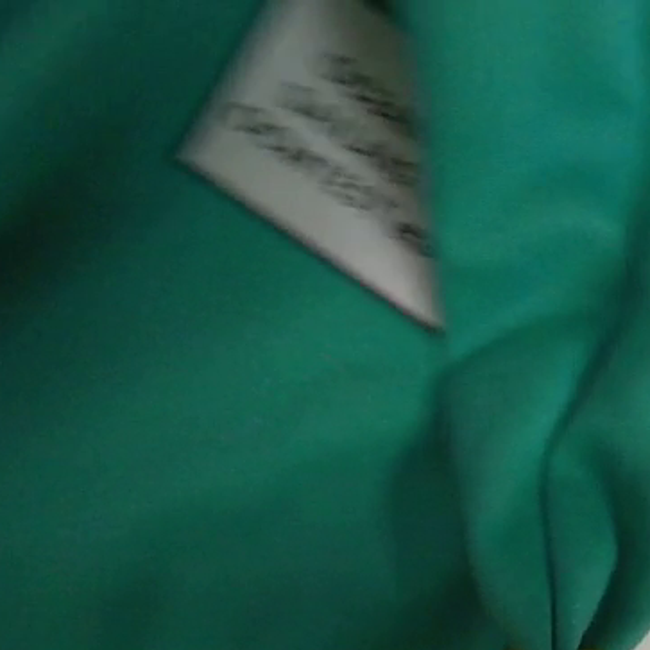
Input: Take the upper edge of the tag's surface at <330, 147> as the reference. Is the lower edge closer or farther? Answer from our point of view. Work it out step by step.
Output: Normal (right, down, forward): x=-0.14, y=-0.18, z=-0.97
Result: closer
